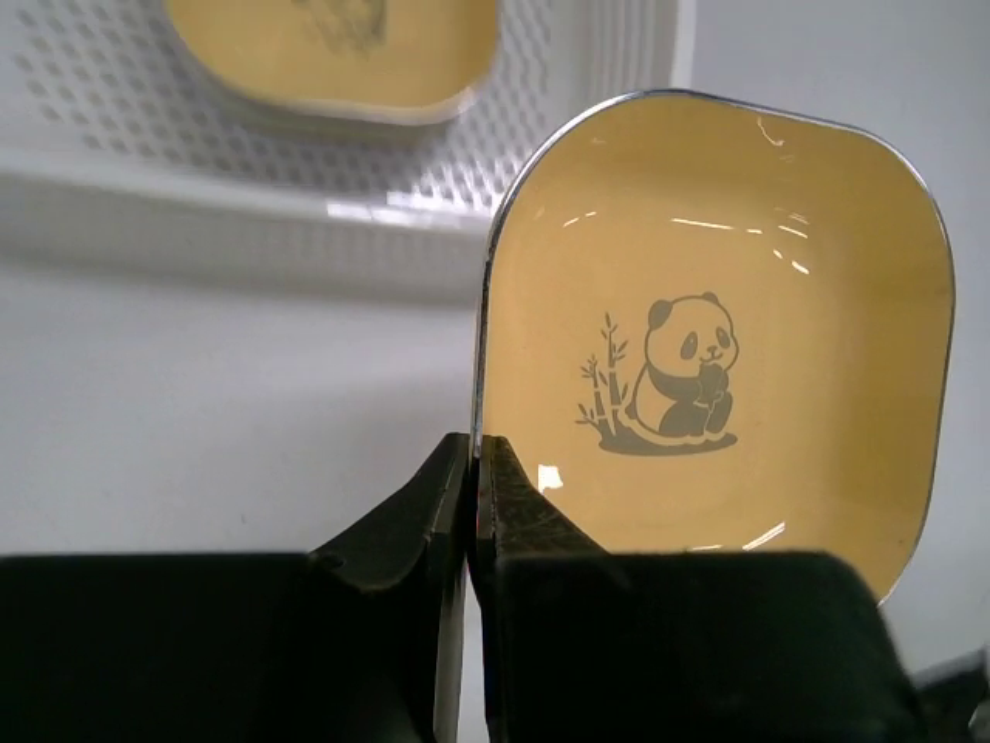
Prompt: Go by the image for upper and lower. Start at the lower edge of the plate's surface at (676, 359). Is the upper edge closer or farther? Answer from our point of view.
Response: Closer.

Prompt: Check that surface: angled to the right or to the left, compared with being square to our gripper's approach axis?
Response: To the right.

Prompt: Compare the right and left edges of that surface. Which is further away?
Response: The right edge.

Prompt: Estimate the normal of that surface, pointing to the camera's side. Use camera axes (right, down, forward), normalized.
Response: (0.28, 0.20, -0.94)

